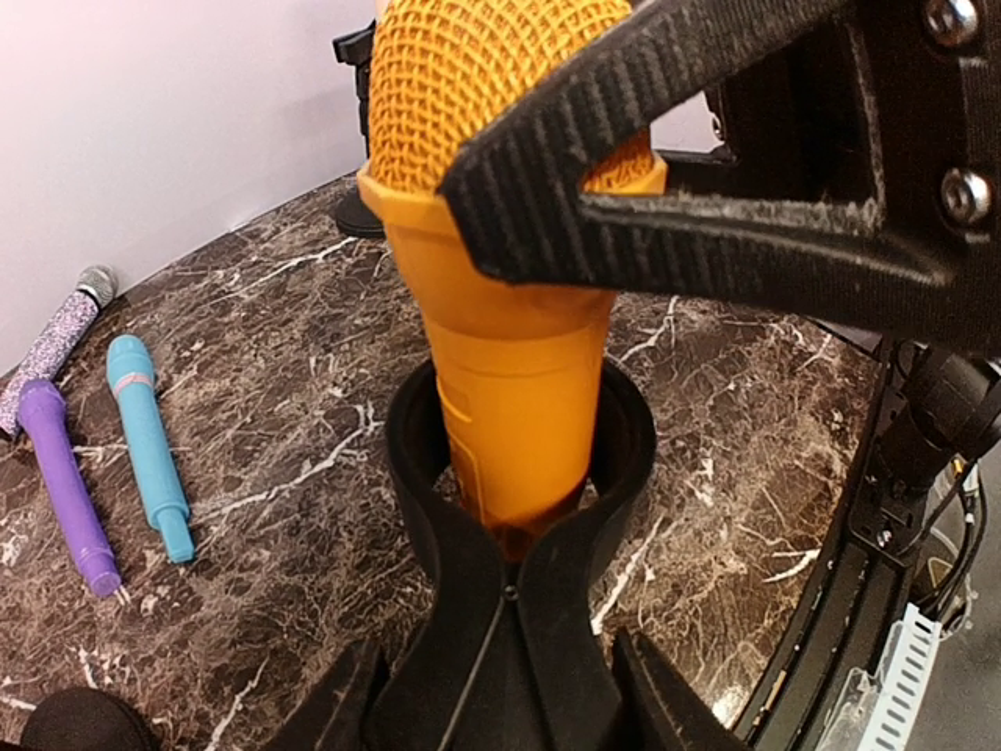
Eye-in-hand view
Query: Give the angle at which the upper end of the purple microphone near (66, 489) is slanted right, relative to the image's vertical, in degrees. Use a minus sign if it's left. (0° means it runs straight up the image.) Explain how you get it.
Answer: Ends: upper (34, 380); lower (109, 595)
Result: -19
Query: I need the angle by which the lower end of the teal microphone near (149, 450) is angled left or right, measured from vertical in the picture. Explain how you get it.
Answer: Ends: lower (184, 562); upper (123, 335)
Result: 15 degrees right.
